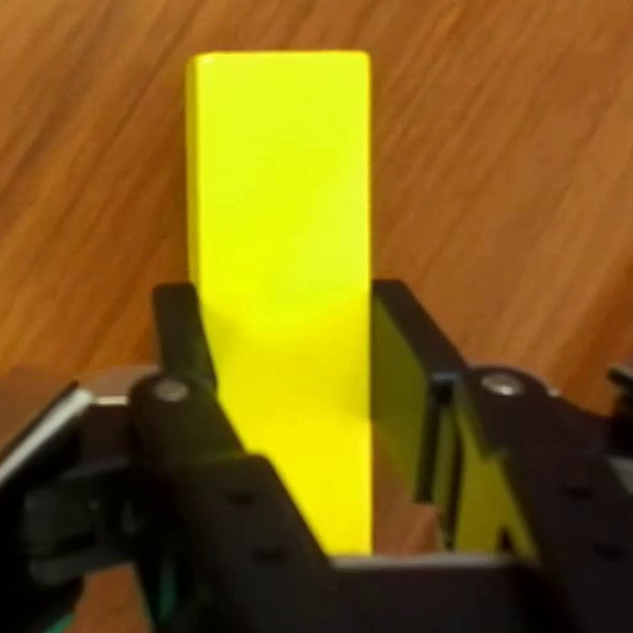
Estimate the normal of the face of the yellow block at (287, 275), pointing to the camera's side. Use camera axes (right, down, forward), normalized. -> [0.21, 0.13, -0.97]
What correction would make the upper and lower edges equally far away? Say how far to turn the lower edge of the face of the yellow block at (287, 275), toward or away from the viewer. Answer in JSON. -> {"turn": "toward", "degrees": 5}
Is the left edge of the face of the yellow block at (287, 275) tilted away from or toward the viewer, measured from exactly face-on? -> Toward.
